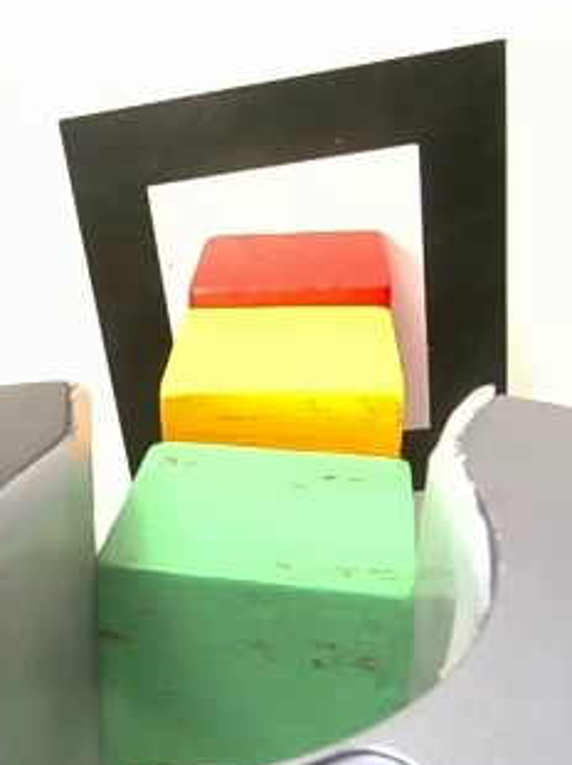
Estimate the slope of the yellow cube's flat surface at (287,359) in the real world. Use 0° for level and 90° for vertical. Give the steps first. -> Normal (right, down, forward): [-0.01, -0.91, -0.42]
Up: [-0.01, 0.40, -0.92]
Result: 89 deg
